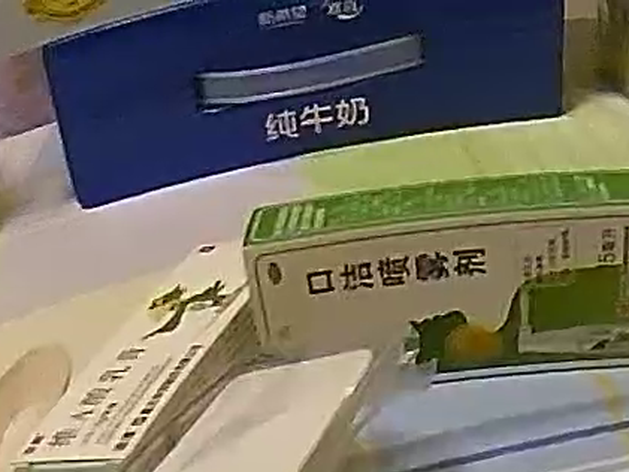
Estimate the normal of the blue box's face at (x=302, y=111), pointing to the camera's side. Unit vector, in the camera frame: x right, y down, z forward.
(0.09, 0.35, -0.93)
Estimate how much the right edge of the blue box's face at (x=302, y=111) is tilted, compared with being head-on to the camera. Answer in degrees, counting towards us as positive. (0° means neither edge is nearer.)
-4
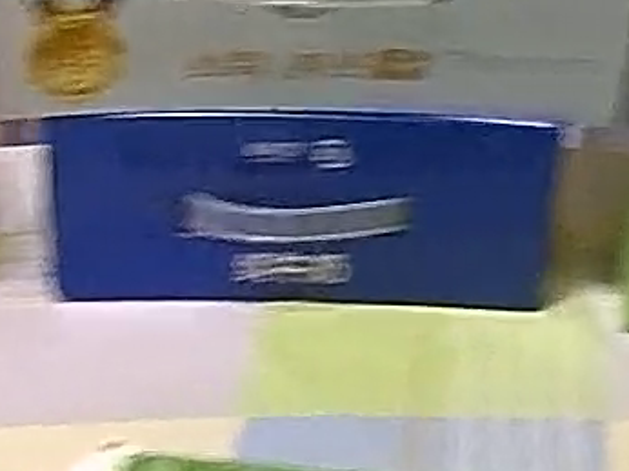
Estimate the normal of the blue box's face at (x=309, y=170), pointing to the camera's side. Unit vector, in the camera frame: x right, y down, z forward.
(-0.10, 0.40, -0.91)
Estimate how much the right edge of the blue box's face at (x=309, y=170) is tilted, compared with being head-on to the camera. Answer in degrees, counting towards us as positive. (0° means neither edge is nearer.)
6
